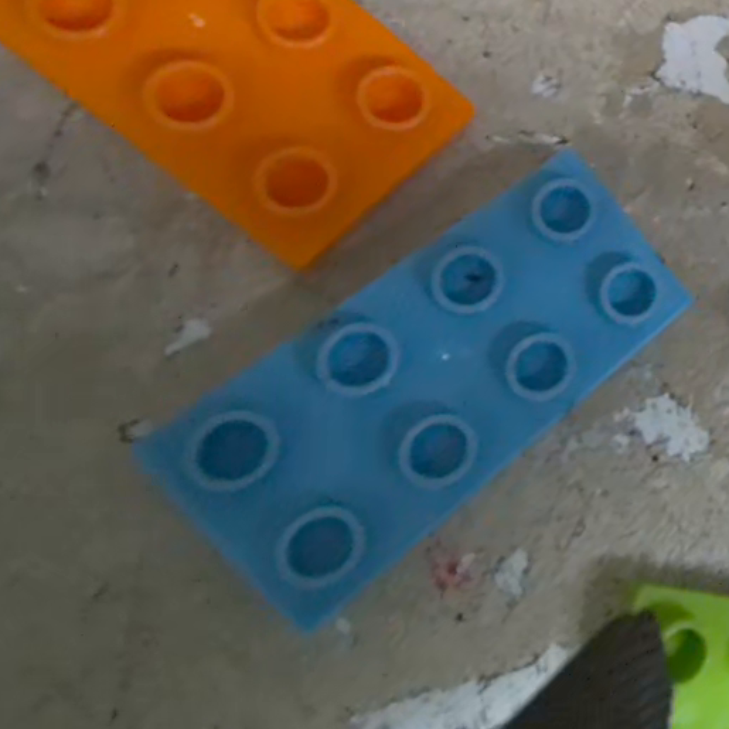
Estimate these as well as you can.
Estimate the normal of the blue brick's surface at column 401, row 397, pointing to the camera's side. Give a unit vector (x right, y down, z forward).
[-0.01, -0.06, -1.00]

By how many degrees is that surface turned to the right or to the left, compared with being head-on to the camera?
1° to the right

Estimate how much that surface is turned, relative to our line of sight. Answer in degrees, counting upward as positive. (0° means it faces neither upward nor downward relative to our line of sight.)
2

